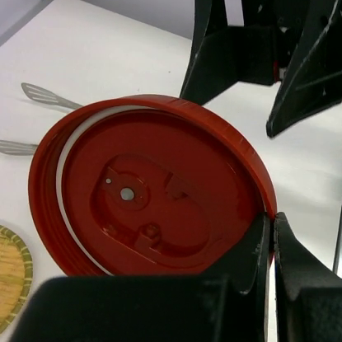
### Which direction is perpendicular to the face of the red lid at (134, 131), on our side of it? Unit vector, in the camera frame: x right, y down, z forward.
(-0.39, 0.35, -0.85)

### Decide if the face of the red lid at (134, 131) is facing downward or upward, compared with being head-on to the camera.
Downward.

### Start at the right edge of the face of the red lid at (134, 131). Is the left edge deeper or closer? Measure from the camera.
Deeper.

